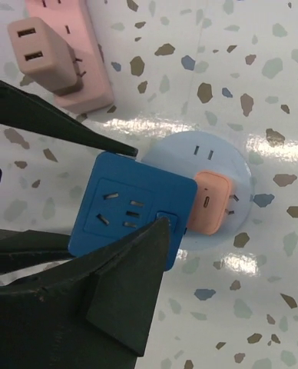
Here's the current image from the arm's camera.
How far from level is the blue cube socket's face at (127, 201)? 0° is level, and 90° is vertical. 27 degrees
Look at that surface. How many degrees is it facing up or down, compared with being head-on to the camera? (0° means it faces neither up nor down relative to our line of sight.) 7 degrees down
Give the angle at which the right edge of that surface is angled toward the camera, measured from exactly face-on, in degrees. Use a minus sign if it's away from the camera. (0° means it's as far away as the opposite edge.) 0
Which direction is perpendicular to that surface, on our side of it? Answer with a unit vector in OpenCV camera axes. x=0.06, y=0.08, z=-1.00
